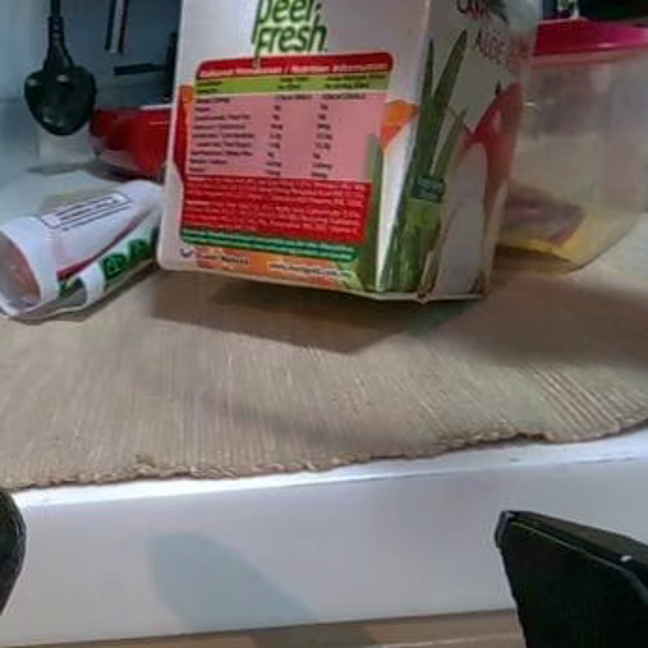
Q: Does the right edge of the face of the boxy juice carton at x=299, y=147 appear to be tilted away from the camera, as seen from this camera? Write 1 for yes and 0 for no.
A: 0
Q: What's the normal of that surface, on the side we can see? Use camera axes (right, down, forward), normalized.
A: x=-0.46, y=0.08, z=-0.89
